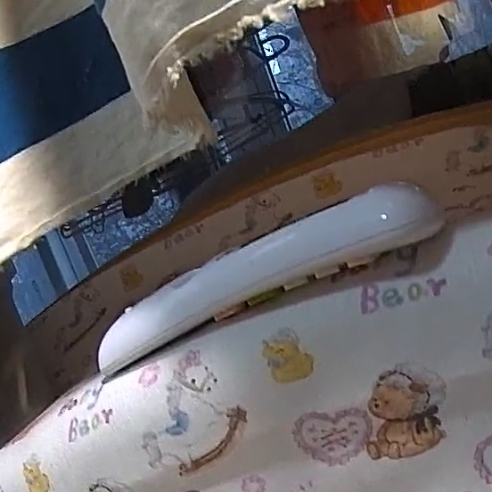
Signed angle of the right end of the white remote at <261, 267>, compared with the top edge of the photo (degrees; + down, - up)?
-24
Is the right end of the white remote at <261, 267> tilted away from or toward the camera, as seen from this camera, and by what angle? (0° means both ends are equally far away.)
Toward by 30°.
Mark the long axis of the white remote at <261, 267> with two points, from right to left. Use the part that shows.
<440, 203> and <94, 360>
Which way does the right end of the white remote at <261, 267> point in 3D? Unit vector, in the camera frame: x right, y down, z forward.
[0.81, -0.37, -0.45]
